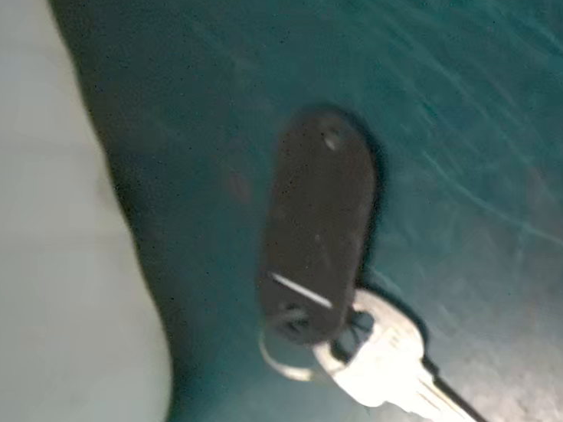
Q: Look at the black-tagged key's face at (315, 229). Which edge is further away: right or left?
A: Left.
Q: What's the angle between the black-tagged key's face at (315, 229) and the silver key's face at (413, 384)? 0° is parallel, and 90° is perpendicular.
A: 3°.
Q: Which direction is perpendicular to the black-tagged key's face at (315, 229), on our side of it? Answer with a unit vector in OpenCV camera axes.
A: x=-0.65, y=0.04, z=-0.76
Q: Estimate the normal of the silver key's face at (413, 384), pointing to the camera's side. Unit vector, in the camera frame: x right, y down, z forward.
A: x=-0.61, y=0.08, z=-0.79
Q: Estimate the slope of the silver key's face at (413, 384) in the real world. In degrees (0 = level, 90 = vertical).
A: 0°.
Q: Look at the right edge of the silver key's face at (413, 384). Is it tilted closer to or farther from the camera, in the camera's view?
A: Closer.
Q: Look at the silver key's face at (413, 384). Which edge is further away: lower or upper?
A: Lower.
